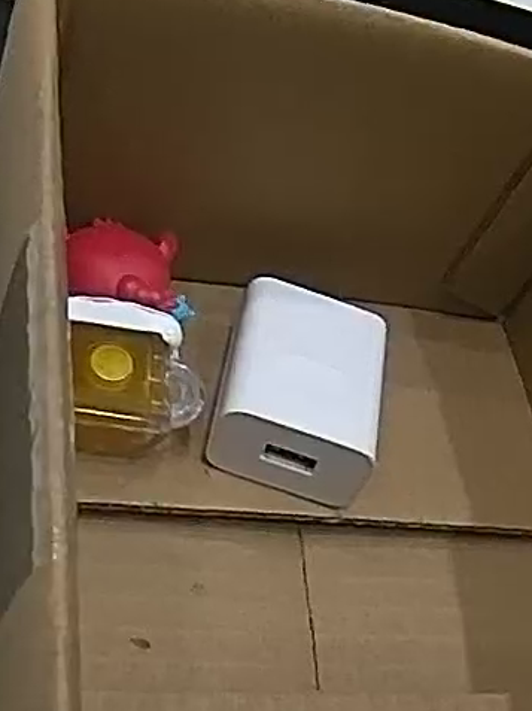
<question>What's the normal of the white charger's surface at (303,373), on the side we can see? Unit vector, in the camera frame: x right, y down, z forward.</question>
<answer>[0.29, -0.59, -0.75]</answer>
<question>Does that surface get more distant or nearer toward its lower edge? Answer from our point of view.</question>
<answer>nearer</answer>
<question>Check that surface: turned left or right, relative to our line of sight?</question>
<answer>right</answer>
